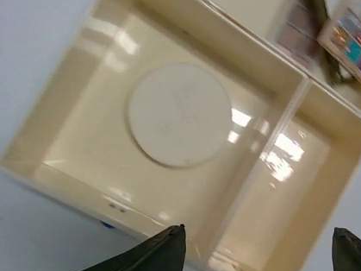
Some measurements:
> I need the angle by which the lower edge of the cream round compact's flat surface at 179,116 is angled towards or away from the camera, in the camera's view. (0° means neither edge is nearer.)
6° towards the camera
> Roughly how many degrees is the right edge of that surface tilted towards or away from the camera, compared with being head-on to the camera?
2° away from the camera
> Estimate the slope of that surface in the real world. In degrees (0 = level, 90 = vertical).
1°
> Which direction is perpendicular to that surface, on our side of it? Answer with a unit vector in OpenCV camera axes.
(0.04, -0.05, -1.00)
